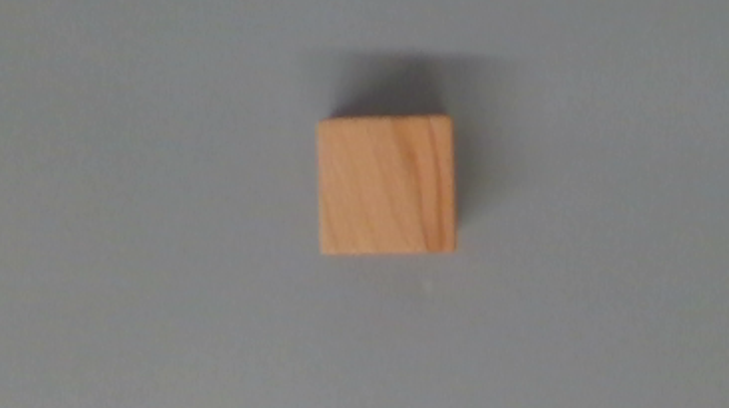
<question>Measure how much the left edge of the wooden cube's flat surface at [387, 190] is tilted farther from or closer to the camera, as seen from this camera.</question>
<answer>1 degree farther from the camera.</answer>
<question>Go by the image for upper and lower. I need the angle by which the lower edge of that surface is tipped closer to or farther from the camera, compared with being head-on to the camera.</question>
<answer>4 degrees farther from the camera.</answer>
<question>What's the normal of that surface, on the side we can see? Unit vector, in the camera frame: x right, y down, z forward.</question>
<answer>[-0.04, 0.07, -1.00]</answer>
